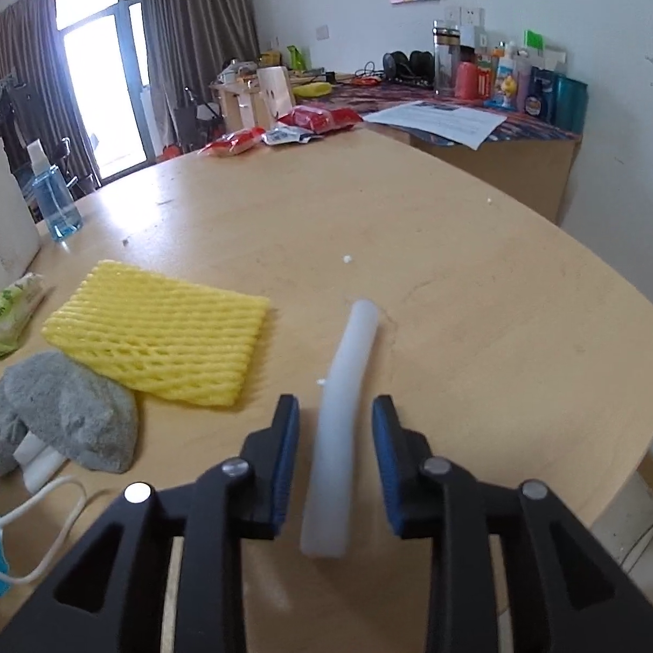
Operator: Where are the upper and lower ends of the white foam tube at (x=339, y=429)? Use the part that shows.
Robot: (x=359, y=298) and (x=317, y=558)
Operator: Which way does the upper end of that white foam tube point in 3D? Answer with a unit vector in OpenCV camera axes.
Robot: [0.17, -0.79, 0.59]
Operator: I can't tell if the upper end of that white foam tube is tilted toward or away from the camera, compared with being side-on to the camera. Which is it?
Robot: Away
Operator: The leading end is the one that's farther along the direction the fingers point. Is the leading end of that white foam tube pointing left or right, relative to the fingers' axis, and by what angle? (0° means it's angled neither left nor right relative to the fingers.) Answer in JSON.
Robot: {"direction": "right", "degrees": 11}
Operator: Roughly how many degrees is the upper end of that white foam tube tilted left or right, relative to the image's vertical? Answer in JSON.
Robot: {"direction": "right", "degrees": 9}
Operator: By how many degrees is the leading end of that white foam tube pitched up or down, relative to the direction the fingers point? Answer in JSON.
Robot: {"direction": "up", "degrees": 37}
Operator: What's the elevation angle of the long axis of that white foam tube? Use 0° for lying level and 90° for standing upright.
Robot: 4 degrees
